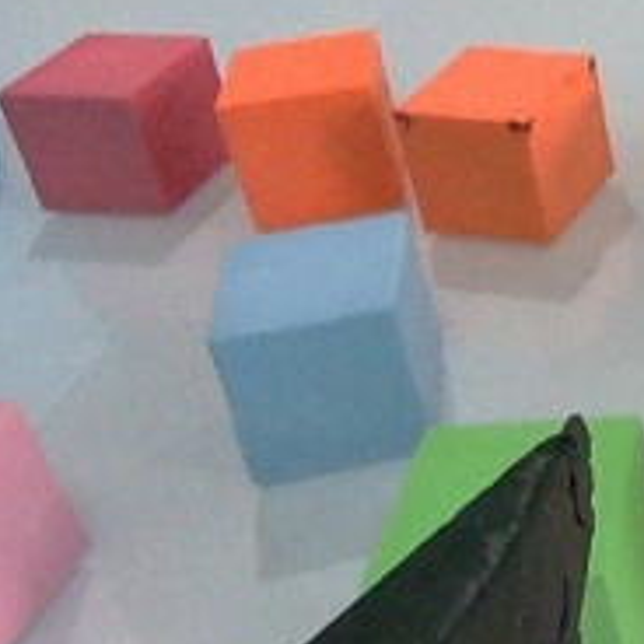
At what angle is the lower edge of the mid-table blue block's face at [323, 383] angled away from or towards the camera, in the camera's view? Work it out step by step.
Normal (right, down, forward): x=-0.02, y=0.59, z=-0.81
Result: 38° away.
